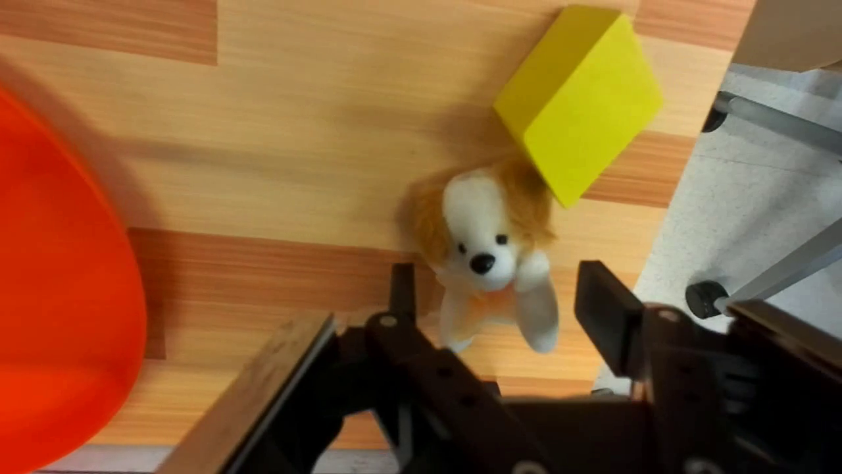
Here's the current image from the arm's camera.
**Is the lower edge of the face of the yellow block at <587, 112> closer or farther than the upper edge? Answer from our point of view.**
farther

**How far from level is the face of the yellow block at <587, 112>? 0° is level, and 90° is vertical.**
2 degrees

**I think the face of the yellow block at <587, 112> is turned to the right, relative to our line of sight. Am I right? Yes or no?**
yes

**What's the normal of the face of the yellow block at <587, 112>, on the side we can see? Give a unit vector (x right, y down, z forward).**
[0.13, 0.47, -0.87]

